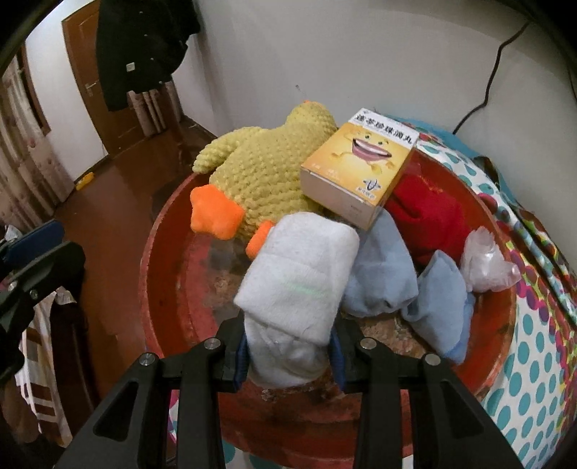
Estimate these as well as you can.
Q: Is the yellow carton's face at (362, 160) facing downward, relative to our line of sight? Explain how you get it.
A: Normal (right, down, forward): x=-0.14, y=-0.44, z=-0.89
Result: no
